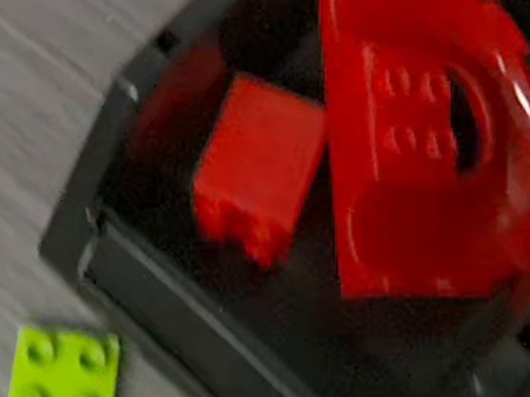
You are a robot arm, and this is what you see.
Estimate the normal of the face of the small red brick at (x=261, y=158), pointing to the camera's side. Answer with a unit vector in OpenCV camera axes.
(0.05, -0.34, -0.94)

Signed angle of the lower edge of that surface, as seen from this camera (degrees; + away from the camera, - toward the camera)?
-22

